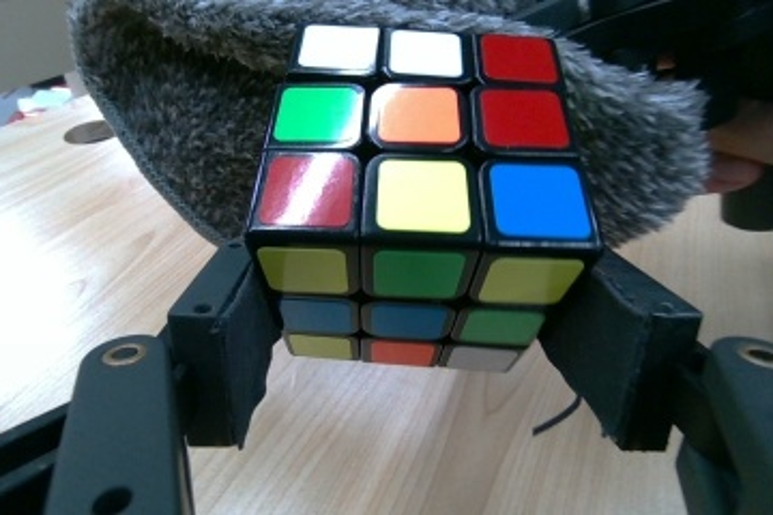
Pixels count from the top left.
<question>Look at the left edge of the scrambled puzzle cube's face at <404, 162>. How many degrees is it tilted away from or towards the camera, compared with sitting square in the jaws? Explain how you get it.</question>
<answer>Normal (right, down, forward): [0.04, -0.37, -0.93]
Line between the fingertips: [1.00, 0.00, 0.06]
Result: 1 degree away from the camera</answer>
